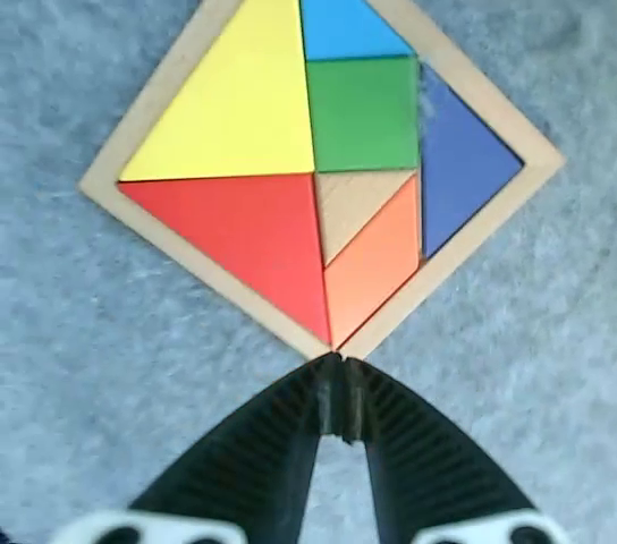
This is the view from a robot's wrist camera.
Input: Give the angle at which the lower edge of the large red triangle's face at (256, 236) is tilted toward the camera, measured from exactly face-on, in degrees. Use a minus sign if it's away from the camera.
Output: -20
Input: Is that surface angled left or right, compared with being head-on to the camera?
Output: Left.
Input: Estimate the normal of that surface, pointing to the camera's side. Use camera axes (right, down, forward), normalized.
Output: [-0.12, 0.40, -0.91]
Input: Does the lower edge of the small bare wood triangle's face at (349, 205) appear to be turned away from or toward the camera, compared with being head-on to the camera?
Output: Away from the camera.
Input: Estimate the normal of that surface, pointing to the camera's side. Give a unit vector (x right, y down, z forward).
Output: [-0.09, 0.40, -0.91]
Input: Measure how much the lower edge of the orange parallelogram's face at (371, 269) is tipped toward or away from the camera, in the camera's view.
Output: Away from the camera by 24°.
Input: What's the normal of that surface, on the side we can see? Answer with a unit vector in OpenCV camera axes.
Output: [-0.09, 0.40, -0.91]
